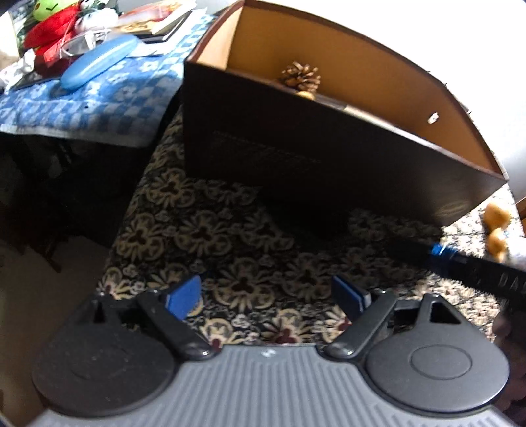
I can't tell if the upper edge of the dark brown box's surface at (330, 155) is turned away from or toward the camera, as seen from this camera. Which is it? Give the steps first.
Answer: Normal (right, down, forward): [-0.11, 0.91, -0.41]
Result: Toward.
